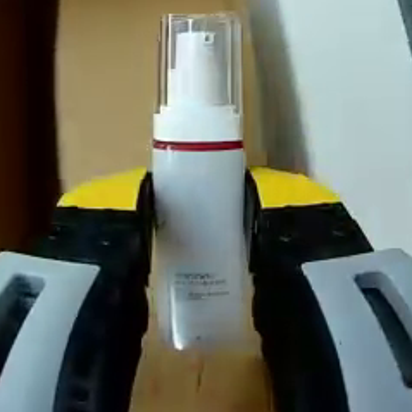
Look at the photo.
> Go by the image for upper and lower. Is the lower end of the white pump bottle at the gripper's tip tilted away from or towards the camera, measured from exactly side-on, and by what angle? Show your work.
Ends: lower column 203, row 350; upper column 199, row 14
Axis, upper to lower (right, down, forward): [0.01, 0.97, 0.23]
Result: away by 12 degrees
